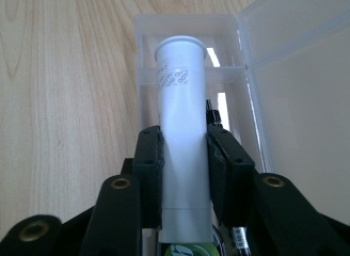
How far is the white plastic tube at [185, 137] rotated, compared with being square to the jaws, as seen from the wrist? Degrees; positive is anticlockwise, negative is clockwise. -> 0
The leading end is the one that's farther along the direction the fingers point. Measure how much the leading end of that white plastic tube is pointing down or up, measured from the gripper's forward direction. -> 62 degrees up.
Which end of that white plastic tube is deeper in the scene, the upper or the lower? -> The upper end.
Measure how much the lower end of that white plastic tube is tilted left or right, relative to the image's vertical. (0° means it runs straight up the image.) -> 1 degree right.
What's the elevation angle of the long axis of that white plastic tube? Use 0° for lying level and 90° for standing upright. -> 7 degrees.
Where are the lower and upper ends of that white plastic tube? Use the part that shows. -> [187, 243] and [183, 36]
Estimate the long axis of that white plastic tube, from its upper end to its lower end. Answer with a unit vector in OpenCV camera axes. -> (0.01, 0.98, -0.18)
